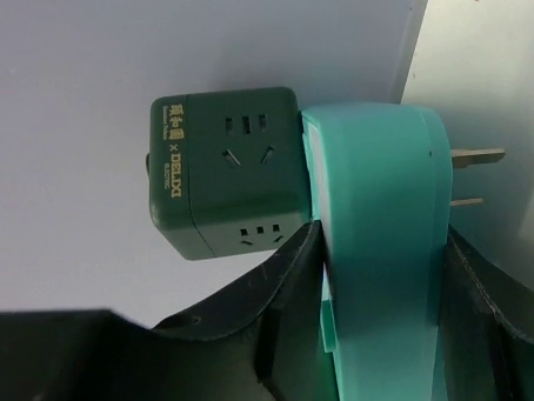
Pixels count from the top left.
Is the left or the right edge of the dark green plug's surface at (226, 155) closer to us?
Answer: The right edge.
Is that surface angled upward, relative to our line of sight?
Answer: Yes.
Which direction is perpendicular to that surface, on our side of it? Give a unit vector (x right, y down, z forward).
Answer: x=-0.15, y=-0.31, z=-0.94
